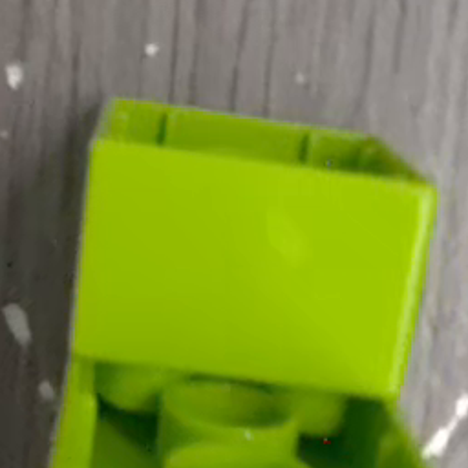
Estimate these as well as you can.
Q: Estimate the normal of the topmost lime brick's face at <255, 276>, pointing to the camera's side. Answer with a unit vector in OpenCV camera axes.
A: (0.09, -0.02, -1.00)
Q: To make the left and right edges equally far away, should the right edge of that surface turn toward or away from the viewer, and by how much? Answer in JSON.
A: {"turn": "toward", "degrees": 6}
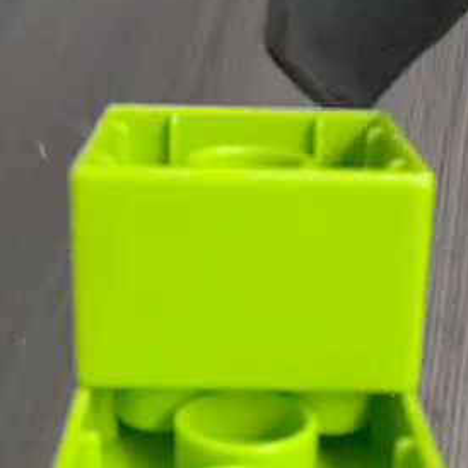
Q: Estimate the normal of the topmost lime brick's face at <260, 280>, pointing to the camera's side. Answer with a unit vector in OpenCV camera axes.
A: (0.01, 0.23, -0.97)
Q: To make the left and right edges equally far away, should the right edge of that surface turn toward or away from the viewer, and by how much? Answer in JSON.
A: {"turn": "toward", "degrees": 2}
